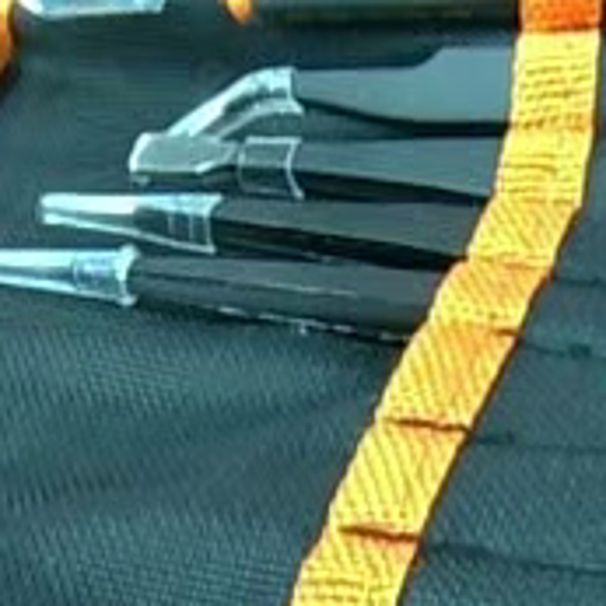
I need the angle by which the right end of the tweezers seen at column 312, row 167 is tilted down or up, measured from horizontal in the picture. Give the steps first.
Ends: right column 495, row 174; left column 131, row 160
Result: 2 deg down
